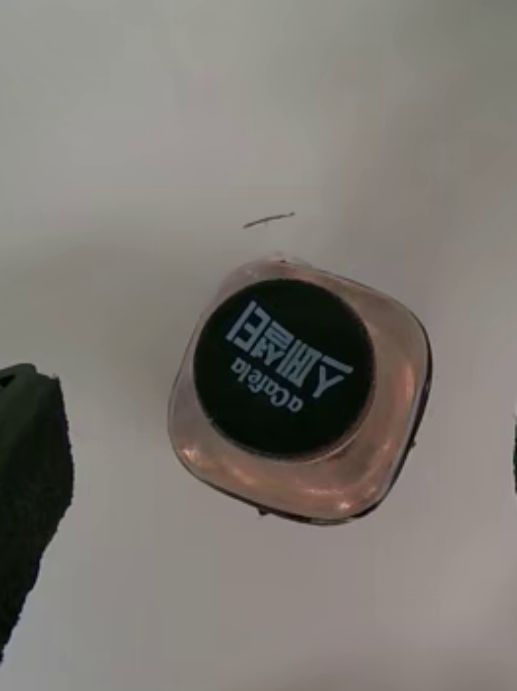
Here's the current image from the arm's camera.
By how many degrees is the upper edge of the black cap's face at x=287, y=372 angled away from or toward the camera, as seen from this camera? Away by 5°.
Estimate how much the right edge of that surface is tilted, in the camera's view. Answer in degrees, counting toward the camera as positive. 5
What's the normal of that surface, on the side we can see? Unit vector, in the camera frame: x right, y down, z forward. [-0.12, -0.12, -0.99]
